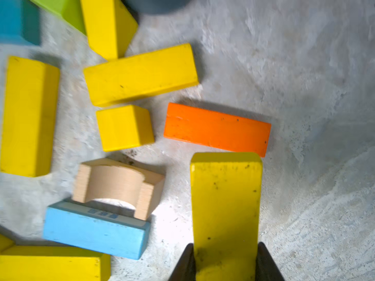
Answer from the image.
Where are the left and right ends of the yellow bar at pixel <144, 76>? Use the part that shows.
<87, 92> and <194, 63>
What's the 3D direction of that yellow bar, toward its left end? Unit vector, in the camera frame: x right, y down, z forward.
[-0.95, 0.25, 0.16]
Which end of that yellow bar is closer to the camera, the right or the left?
right
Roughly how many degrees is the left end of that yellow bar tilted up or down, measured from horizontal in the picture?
15° down
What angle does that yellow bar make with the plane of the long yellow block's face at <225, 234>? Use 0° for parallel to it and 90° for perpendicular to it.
3°
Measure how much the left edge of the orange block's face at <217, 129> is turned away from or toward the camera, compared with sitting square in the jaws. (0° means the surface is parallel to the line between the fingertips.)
2° toward
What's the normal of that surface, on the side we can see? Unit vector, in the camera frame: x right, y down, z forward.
[-0.15, 0.04, -0.99]
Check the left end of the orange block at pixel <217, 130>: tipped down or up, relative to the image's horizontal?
up
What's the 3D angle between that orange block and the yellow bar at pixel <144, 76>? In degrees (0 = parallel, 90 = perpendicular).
26°
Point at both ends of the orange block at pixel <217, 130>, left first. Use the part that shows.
<166, 118> and <268, 142>
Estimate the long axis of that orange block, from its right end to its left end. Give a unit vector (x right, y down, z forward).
[-0.97, -0.20, 0.14]
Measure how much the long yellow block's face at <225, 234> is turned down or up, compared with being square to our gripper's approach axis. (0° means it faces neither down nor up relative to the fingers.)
14° up
